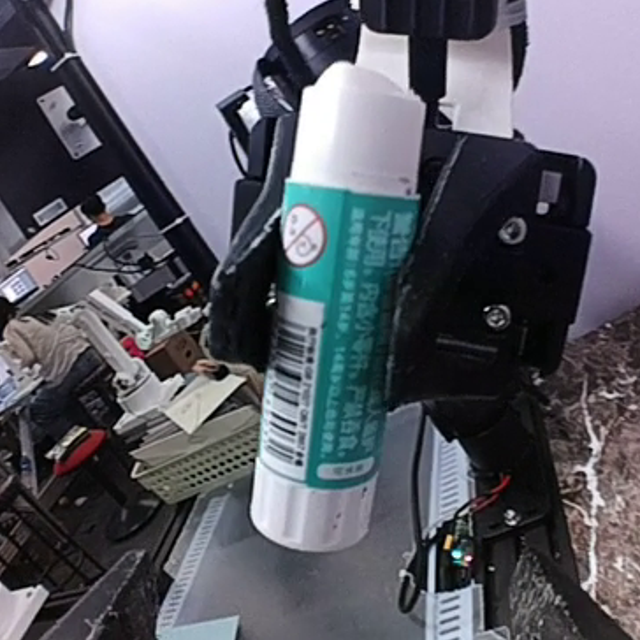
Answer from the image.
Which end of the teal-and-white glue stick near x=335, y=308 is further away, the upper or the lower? Lower
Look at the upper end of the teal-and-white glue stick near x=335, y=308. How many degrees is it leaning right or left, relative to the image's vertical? Right by 6°
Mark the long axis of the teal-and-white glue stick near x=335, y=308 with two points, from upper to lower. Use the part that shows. x=360, y=65 and x=309, y=551
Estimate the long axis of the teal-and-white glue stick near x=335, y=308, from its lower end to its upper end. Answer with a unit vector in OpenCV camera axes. (0.10, -0.97, -0.21)
